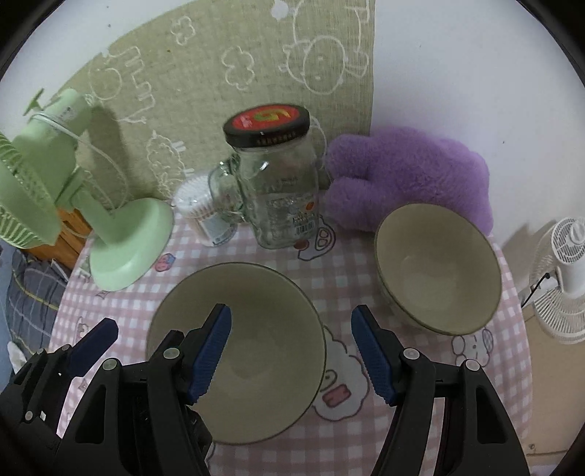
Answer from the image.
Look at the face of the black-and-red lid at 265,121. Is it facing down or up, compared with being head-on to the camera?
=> up
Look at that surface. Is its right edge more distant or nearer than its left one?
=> nearer
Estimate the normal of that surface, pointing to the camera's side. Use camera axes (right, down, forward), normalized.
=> x=-0.09, y=-0.58, z=-0.81
